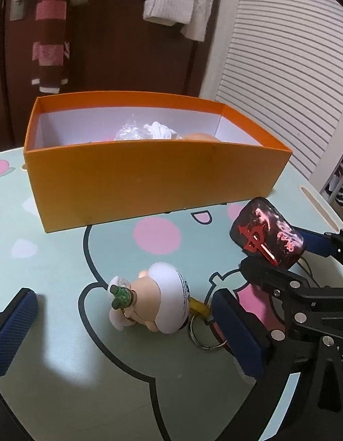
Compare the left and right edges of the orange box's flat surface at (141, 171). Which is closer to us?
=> left
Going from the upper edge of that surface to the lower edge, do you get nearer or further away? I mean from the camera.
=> further away
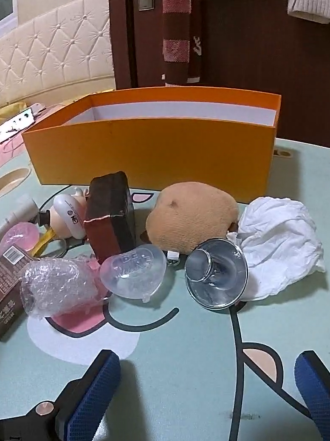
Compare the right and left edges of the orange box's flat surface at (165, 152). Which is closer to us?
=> right
